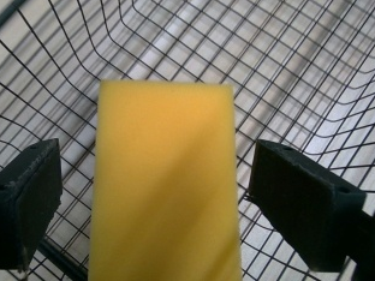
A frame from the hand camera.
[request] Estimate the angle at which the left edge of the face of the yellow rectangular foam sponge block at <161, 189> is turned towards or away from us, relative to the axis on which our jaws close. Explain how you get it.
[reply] Normal (right, down, forward): x=0.20, y=-0.18, z=-0.96
Line between the fingertips: x=0.98, y=0.00, z=0.20
Result: 0°.
